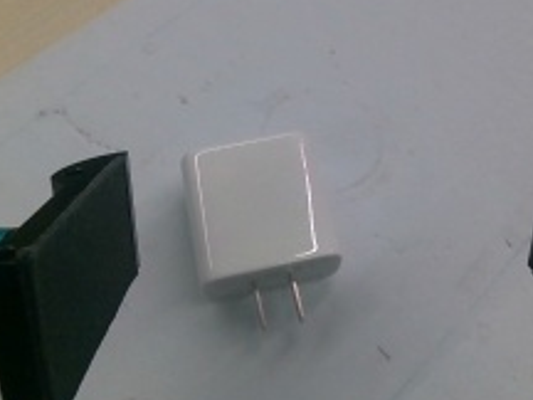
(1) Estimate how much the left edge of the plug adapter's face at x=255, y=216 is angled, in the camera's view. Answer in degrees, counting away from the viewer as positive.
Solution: 2
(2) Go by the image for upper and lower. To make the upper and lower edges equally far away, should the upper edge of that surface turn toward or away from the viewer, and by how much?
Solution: turn it toward the viewer by 23°
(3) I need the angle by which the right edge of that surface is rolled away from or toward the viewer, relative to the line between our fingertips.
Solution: away from the viewer by 1°
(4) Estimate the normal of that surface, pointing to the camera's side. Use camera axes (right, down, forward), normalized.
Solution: (-0.02, -0.42, -0.91)
